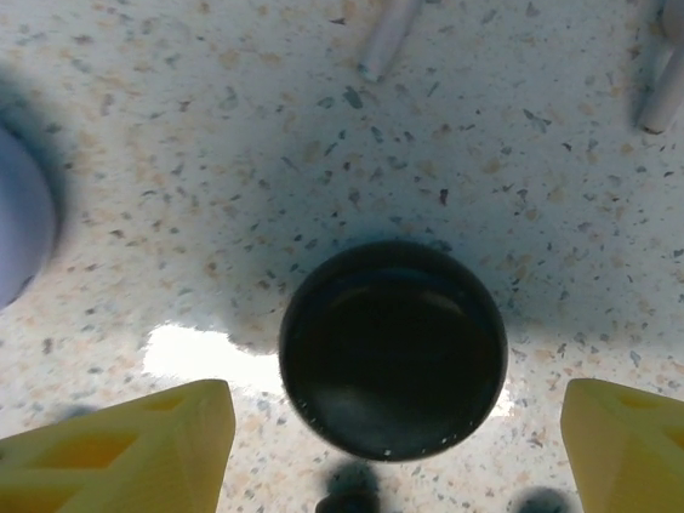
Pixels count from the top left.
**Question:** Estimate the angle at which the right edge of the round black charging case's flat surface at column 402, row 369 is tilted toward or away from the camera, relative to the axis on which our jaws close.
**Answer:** 0 degrees

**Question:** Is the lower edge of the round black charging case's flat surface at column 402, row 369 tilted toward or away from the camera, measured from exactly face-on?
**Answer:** away

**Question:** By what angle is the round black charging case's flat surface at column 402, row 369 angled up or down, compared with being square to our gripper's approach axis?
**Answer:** 14 degrees up

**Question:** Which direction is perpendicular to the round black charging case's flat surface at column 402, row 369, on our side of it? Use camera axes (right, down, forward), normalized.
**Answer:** (-0.11, 0.27, -0.96)

